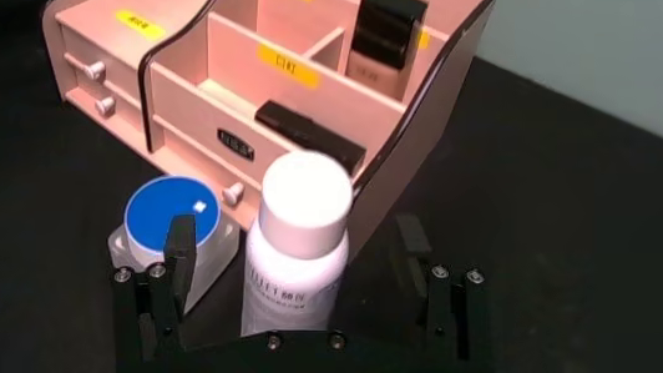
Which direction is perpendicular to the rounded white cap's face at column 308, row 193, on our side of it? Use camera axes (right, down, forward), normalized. (0.12, -0.52, -0.84)
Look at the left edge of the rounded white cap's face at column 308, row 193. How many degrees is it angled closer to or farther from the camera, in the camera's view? 6 degrees closer
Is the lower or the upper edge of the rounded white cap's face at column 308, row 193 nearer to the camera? lower
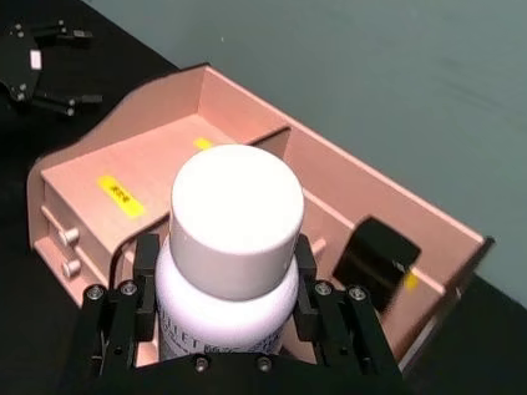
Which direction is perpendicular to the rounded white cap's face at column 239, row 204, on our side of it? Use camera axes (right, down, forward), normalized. (0.10, -0.63, -0.77)
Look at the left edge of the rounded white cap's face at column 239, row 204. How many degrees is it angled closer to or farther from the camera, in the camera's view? 5 degrees closer
